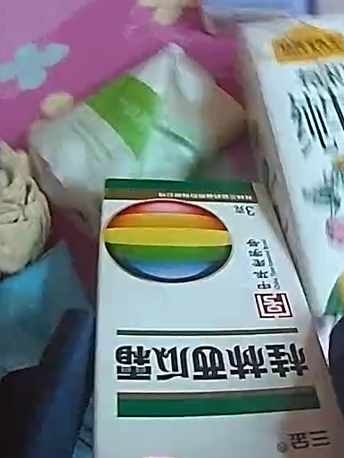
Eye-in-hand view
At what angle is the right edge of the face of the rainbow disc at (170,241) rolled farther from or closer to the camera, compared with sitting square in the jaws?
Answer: 7° farther.
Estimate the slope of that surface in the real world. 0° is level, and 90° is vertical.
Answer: 26°.
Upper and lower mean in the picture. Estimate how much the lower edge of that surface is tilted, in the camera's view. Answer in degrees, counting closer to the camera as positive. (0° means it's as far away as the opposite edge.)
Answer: 50
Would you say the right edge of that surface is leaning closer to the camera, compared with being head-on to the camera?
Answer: No.
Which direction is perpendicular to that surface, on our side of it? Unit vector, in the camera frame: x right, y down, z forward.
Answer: (0.09, -0.77, -0.63)
